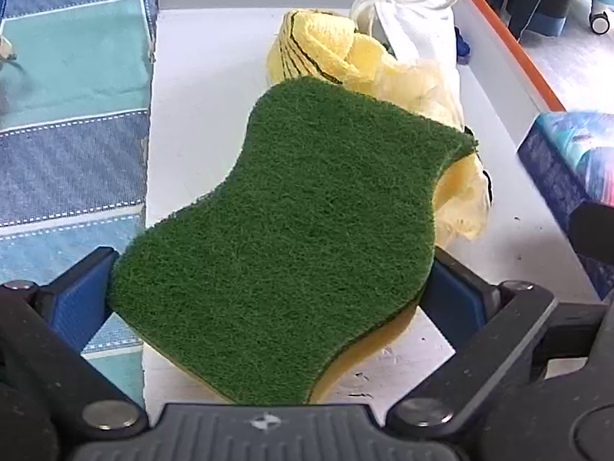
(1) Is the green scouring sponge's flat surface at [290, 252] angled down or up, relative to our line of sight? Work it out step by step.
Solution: Normal (right, down, forward): (-0.07, -0.53, -0.85)
Result: up
